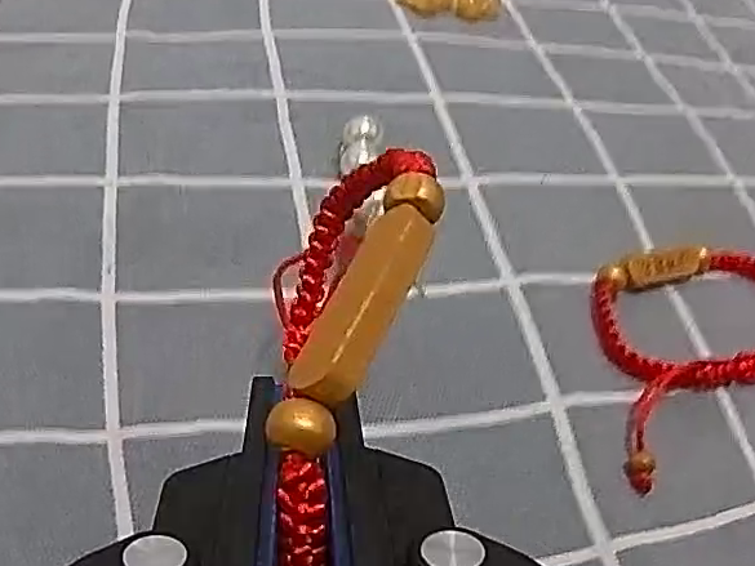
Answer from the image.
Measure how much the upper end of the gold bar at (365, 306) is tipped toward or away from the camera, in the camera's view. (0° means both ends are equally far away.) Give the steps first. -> Ends: upper (416, 206); lower (313, 404)
Axis, lower to upper (right, down, forward): [0.43, -0.85, 0.31]
Result: 16° away
